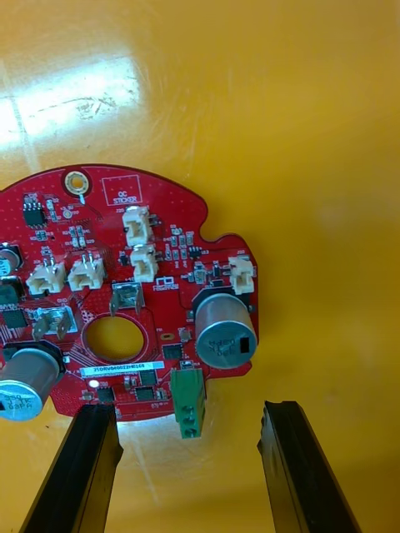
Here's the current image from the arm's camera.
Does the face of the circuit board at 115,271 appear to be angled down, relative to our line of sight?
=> Yep.
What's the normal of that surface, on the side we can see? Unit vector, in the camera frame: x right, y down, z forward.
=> [0.06, 0.40, -0.91]
